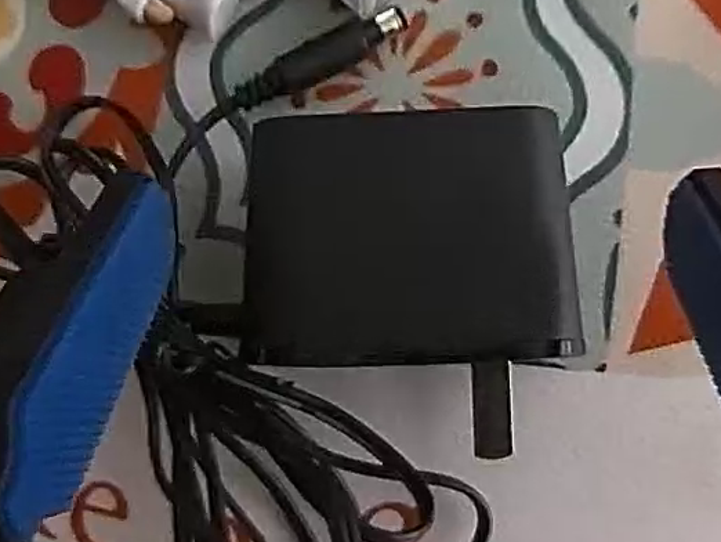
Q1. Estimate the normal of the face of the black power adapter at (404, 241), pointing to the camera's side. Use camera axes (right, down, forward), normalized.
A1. x=-0.10, y=-0.11, z=-0.99

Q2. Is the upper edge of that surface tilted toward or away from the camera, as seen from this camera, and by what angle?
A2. away by 8°

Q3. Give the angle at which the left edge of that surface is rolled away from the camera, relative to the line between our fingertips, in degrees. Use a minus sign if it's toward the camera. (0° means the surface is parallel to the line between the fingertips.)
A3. 2

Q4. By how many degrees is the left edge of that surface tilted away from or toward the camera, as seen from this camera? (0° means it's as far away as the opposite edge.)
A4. away by 3°

